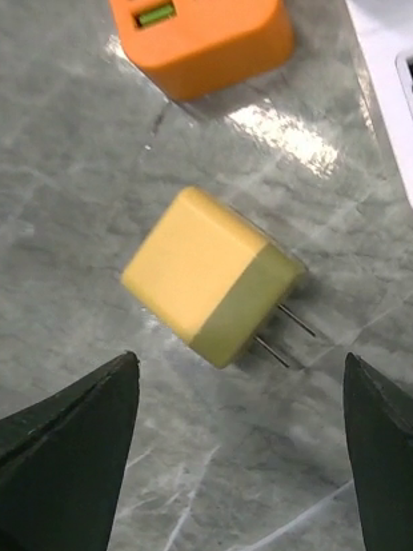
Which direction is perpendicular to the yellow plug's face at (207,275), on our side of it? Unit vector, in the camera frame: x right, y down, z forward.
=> [-0.32, 0.01, -0.95]
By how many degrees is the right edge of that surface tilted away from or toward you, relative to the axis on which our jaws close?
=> 13° toward
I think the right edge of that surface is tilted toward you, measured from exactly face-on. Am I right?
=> yes
